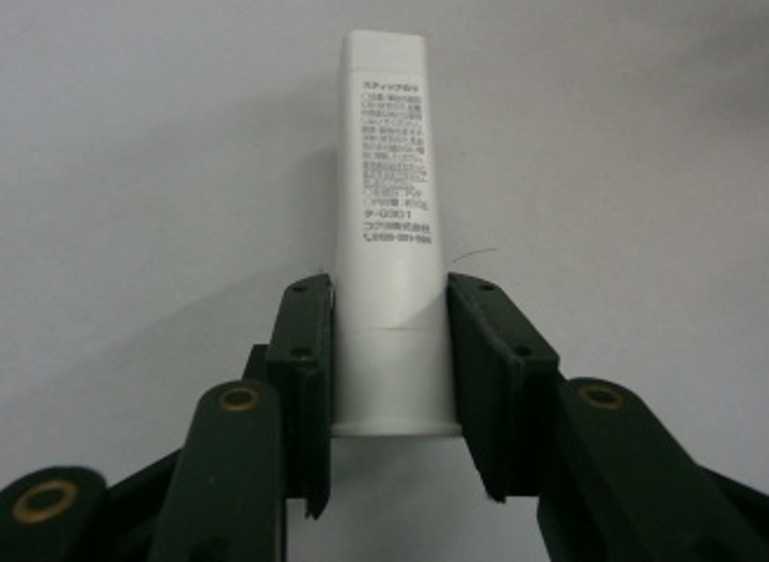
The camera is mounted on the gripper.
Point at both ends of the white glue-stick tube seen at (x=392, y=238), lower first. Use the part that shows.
(x=395, y=435) and (x=389, y=28)
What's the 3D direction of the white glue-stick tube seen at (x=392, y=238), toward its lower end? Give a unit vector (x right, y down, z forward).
(0.01, 0.97, -0.26)
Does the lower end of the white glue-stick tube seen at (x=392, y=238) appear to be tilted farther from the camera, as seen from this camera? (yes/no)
no
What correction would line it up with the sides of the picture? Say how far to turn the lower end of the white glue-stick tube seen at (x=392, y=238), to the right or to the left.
turn it 1° to the left
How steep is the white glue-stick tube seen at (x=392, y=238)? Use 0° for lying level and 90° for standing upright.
8°
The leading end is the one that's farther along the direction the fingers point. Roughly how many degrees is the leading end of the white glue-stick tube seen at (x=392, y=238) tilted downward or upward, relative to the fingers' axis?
57° upward
